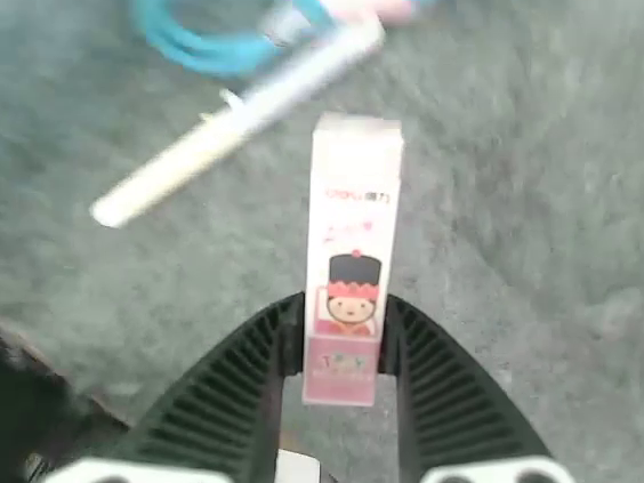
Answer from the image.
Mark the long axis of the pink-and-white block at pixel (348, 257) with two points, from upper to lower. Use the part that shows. (358, 115) and (338, 405)
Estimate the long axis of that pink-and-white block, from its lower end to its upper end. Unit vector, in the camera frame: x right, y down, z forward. x=0.04, y=-0.92, z=-0.38
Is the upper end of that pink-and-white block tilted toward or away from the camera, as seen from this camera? toward the camera
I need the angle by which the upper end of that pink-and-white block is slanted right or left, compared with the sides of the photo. 4° right
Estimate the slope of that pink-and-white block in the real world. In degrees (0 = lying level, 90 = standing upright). 5°
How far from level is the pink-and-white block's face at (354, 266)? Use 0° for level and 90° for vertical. 7°
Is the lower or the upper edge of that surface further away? the lower edge
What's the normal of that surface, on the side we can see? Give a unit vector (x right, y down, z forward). x=-0.13, y=0.37, z=-0.92
